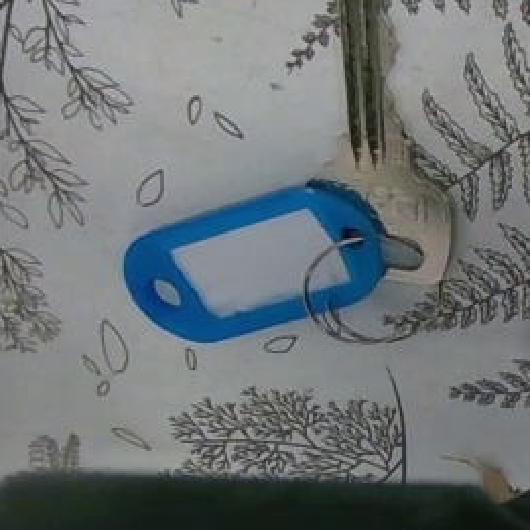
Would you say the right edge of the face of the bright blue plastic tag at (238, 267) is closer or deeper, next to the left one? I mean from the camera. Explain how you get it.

Normal (right, down, forward): (-0.49, 0.44, -0.75)
Result: Closer.

